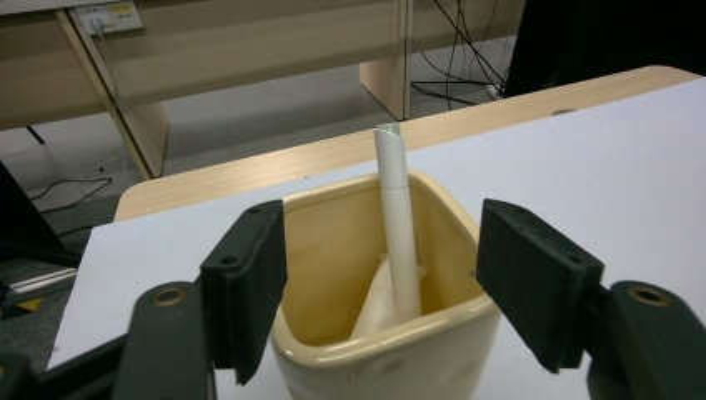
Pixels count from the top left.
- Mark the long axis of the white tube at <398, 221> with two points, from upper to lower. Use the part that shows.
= <386, 124> and <410, 321>
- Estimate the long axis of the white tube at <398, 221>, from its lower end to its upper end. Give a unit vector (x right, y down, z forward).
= x=-0.13, y=-0.98, z=-0.12
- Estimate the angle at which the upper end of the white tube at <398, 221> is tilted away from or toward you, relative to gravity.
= 31 deg away
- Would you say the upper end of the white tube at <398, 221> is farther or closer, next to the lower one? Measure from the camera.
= closer
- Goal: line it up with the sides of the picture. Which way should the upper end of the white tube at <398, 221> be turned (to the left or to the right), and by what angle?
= turn it 7 deg right
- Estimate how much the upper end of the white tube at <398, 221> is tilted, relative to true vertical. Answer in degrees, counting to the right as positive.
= -9
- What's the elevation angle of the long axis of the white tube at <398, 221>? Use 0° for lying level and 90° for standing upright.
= 58 deg
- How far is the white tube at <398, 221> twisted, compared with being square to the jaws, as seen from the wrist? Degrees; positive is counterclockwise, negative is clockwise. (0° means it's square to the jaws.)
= 8
